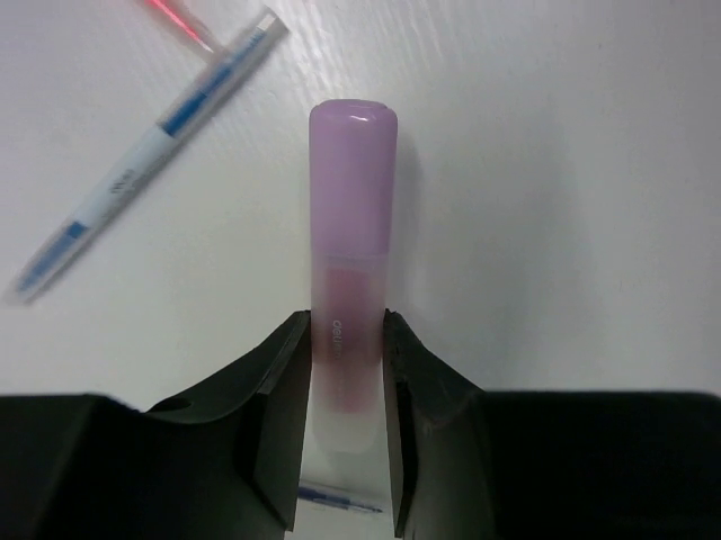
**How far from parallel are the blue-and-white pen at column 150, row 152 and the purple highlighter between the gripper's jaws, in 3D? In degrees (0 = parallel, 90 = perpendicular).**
47 degrees

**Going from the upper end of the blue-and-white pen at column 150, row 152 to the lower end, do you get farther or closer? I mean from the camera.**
farther

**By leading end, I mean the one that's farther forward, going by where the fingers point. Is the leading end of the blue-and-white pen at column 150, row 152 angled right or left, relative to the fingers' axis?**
right

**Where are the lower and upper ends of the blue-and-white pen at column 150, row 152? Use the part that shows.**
column 9, row 301 and column 278, row 18

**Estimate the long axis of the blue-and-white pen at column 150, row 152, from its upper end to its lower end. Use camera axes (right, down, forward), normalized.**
[-0.76, 0.61, 0.24]

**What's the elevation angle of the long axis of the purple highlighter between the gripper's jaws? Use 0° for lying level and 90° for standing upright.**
4 degrees

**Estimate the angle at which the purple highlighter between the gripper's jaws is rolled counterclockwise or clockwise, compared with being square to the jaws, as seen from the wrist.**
clockwise by 3 degrees

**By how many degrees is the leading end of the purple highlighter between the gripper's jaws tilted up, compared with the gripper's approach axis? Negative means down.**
63

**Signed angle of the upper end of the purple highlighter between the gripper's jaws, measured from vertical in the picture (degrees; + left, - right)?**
-1

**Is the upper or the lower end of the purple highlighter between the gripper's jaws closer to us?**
the upper end

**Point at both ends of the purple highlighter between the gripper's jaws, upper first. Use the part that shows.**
column 352, row 100 and column 344, row 450

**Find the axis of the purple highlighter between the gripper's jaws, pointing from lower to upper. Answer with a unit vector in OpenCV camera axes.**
[0.03, -0.92, -0.38]

